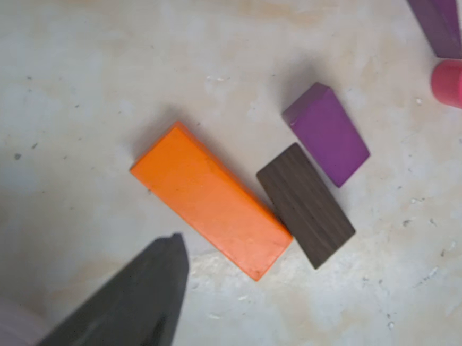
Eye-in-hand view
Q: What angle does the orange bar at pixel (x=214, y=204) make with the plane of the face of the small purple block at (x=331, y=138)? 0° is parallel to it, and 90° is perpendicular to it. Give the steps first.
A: Ends: right (x=277, y=263); left (x=152, y=145)
Axis, left to right (right, down, forward): [0.70, 0.65, 0.30]
Other normal: [0.29, 0.56, -0.77]
Result: 20 deg
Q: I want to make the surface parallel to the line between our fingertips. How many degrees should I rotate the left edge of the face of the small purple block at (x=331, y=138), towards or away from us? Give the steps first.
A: Normal (right, down, forward): [0.29, 0.56, -0.77]
Line between the fingertips: [0.96, 0.04, -0.27]
Result: turn it 31 deg away from us
